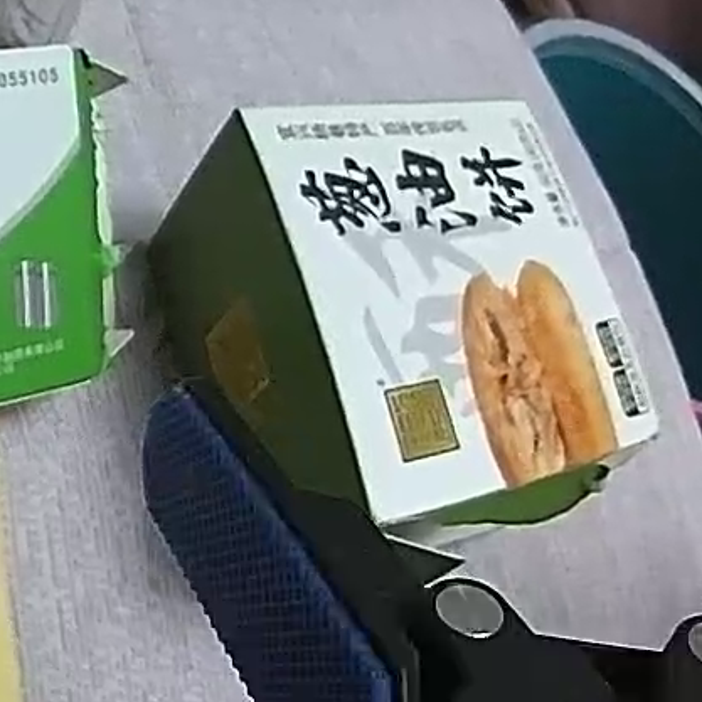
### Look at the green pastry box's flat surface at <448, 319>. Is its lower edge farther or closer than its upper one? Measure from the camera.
Closer

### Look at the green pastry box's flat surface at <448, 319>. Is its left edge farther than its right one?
No

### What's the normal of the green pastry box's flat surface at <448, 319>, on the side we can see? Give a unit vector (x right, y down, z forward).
[0.50, -0.43, -0.75]

